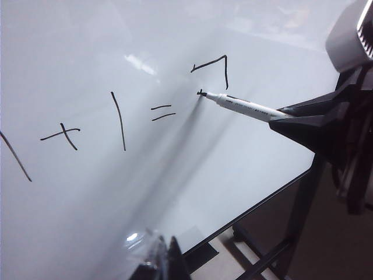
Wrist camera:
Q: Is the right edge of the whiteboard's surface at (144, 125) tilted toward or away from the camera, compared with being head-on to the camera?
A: away from the camera
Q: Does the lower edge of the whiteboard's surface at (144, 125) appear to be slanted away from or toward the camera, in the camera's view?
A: away from the camera
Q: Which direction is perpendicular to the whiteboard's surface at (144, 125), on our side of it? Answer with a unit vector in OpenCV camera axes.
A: (0.56, 0.47, -0.68)
